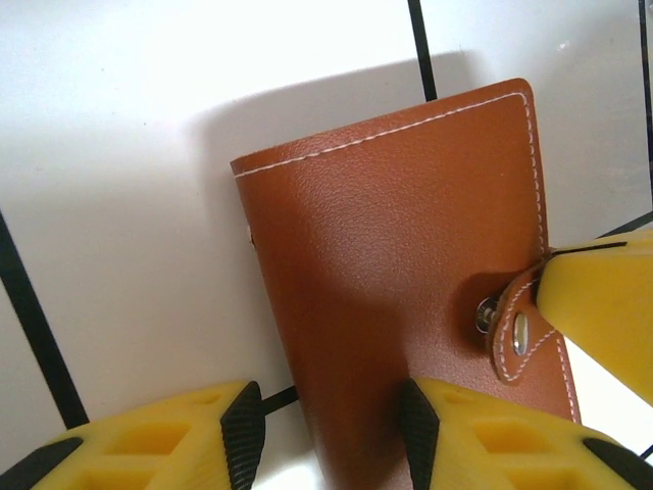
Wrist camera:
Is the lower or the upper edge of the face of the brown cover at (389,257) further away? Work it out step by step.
Normal (right, down, forward): [0.39, 0.15, -0.91]
Result: lower
